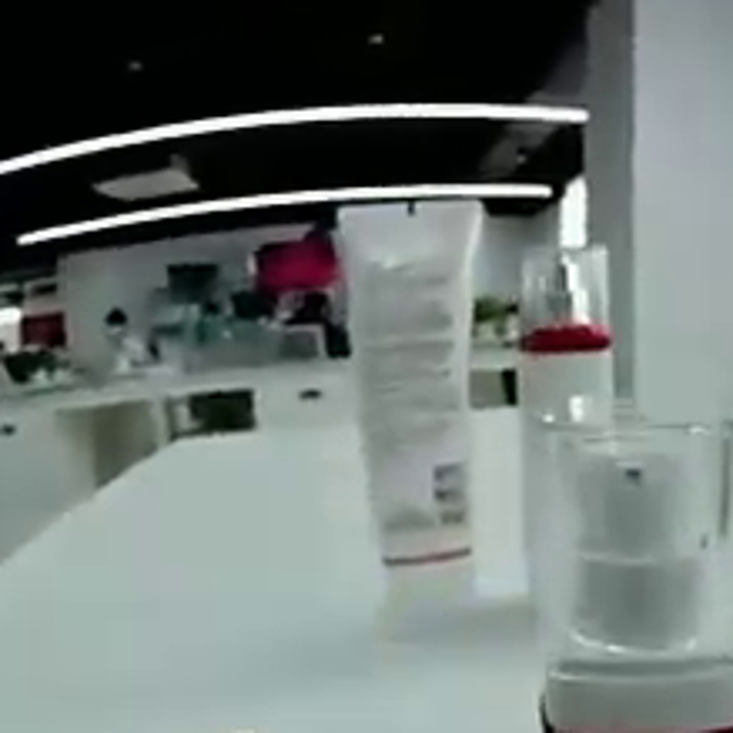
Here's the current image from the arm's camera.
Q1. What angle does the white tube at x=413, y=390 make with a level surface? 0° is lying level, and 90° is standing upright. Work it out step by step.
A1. Ends: upper x=404, y=204; lower x=431, y=577
Axis, lower to upper (right, down, forward): [-0.08, -1.00, 0.03]
Up: [-0.07, -1.00, -0.06]
Result: 85 degrees

